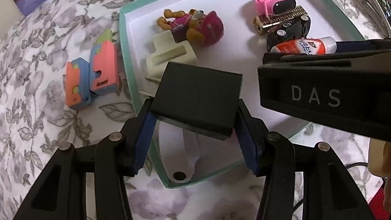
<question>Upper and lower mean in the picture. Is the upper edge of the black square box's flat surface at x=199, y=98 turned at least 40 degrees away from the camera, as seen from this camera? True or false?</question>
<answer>False.</answer>
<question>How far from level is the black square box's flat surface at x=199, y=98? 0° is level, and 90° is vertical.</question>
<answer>7 degrees.</answer>
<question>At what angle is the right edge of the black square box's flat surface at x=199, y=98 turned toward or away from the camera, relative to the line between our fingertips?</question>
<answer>Toward by 3 degrees.</answer>
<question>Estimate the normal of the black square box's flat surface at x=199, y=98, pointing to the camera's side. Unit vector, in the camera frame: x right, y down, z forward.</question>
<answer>(-0.02, -0.31, -0.95)</answer>
